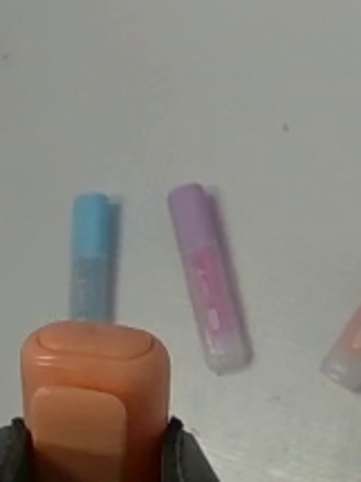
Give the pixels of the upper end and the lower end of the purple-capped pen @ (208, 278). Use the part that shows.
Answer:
(185, 184) and (231, 371)
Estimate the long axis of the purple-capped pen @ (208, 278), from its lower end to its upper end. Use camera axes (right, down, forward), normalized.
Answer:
x=-0.21, y=-0.88, z=0.42
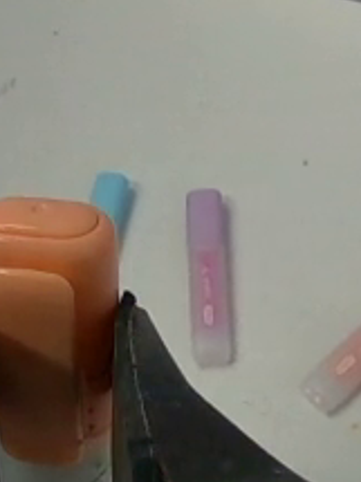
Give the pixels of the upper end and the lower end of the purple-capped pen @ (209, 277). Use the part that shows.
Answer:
(205, 189) and (213, 366)
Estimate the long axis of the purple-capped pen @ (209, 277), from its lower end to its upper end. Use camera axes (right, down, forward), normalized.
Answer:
x=-0.03, y=-0.90, z=0.43
